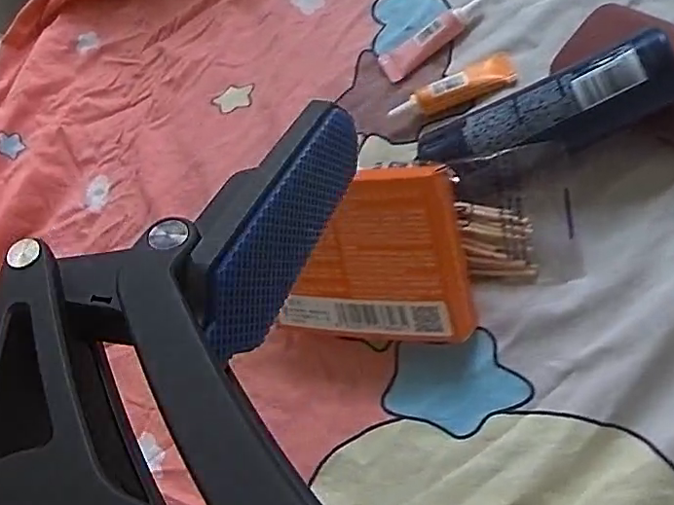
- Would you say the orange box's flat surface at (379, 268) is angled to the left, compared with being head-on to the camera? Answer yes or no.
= Yes
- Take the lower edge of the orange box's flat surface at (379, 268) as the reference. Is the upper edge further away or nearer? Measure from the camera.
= Nearer
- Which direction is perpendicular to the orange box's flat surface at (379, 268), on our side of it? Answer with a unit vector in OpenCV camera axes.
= [-0.50, 0.27, -0.82]
